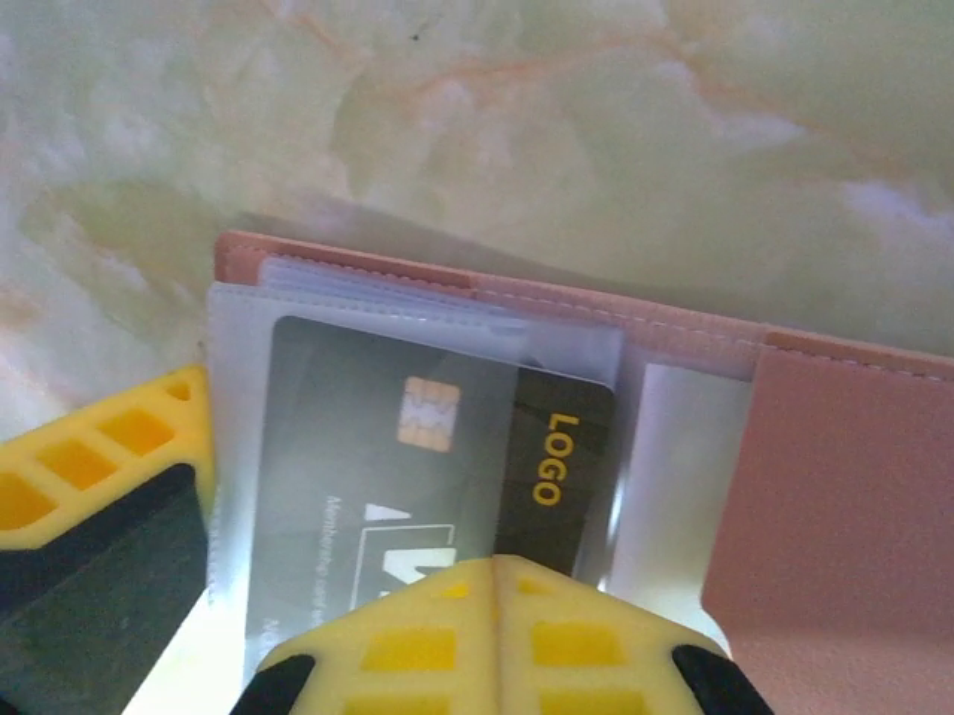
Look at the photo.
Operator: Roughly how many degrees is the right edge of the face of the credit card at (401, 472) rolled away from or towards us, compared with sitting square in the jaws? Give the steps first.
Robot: Normal (right, down, forward): x=-0.30, y=0.16, z=-0.94
Line between the fingertips: x=1.00, y=-0.03, z=-0.02
Result: 16 degrees towards
